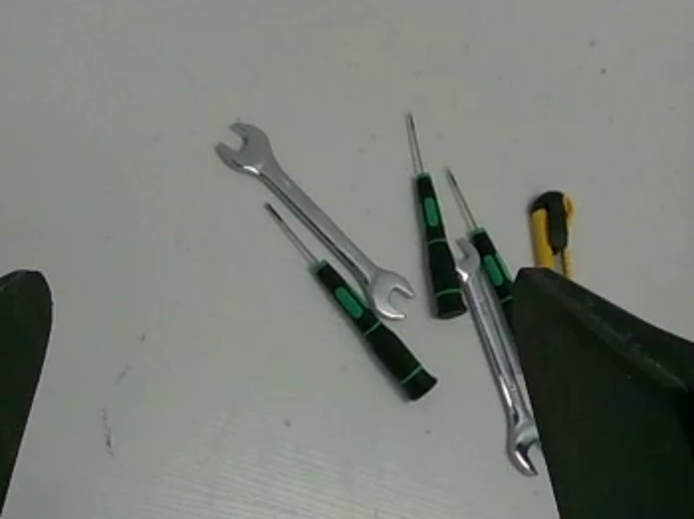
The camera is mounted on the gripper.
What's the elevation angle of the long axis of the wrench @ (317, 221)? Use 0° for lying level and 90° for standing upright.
0°.
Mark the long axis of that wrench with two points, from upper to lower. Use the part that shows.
(227, 129) and (407, 314)
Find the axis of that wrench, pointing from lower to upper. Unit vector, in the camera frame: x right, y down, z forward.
[-0.70, -0.72, -0.03]
